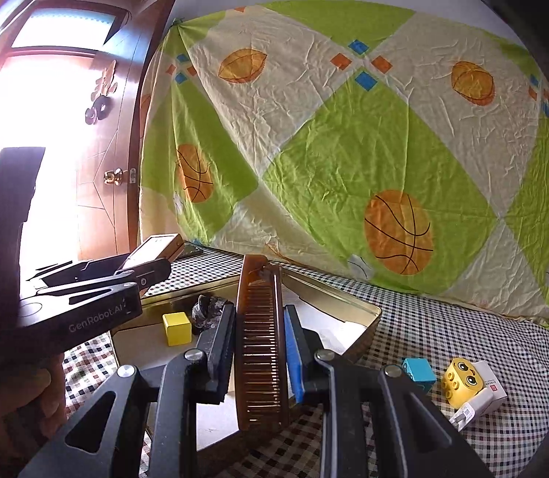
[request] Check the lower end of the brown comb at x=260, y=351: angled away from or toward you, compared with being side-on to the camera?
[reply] toward
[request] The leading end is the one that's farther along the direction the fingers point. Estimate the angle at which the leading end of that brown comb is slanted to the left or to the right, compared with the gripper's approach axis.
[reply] 2° left
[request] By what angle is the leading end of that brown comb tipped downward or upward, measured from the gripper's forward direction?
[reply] 37° up
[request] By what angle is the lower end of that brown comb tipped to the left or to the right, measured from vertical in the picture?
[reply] 2° right
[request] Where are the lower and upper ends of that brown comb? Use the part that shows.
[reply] x=264, y=446 and x=257, y=254
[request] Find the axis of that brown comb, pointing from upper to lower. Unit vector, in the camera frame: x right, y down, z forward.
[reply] (0.08, 0.74, -0.66)
